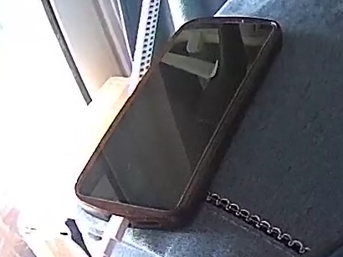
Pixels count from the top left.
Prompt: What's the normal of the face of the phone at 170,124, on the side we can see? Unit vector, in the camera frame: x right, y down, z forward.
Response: x=-0.29, y=-0.73, z=-0.62

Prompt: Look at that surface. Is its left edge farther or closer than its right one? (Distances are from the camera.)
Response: Farther

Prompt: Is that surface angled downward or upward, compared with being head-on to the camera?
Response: Up

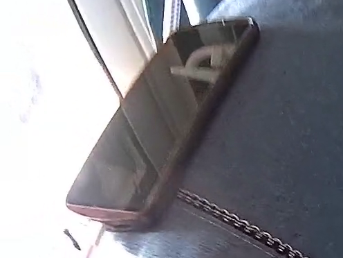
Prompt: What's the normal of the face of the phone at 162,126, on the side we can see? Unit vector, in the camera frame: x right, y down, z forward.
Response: x=-0.41, y=-0.71, z=-0.57

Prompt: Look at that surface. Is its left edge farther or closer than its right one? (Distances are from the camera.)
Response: Farther

